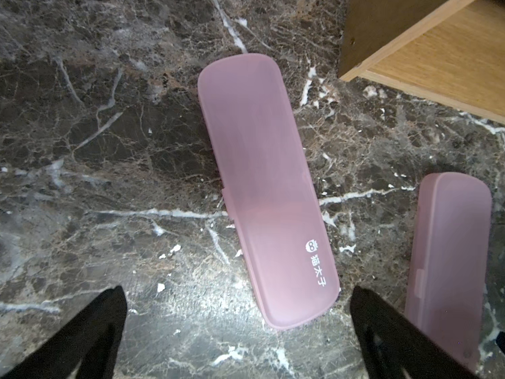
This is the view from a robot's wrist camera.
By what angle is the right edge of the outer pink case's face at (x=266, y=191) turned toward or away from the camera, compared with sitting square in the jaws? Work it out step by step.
Normal (right, down, forward): [0.21, -0.02, -0.98]
Line between the fingertips: [1.00, -0.01, 0.04]
Result: 10° away from the camera.
